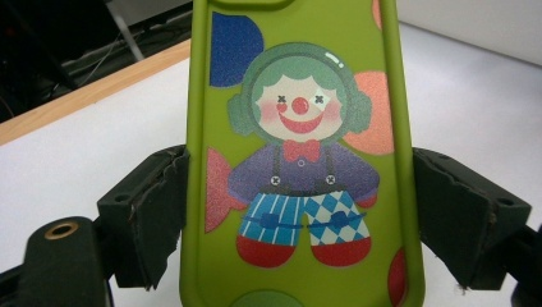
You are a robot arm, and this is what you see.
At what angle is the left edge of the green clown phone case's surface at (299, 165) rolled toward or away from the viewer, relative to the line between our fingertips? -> 0°
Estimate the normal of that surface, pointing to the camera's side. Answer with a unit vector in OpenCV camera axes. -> (0.01, -0.17, -0.99)
